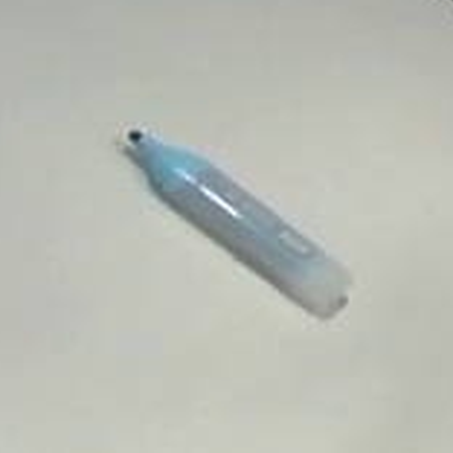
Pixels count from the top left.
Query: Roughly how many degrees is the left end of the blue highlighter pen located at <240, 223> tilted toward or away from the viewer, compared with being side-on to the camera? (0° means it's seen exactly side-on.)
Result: away by 13 degrees
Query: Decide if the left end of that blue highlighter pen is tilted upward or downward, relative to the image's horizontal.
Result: up
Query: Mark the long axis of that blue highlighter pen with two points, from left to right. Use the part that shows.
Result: <127, 136> and <343, 303>
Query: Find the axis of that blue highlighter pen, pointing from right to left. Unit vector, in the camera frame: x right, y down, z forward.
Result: (-0.74, -0.63, 0.23)
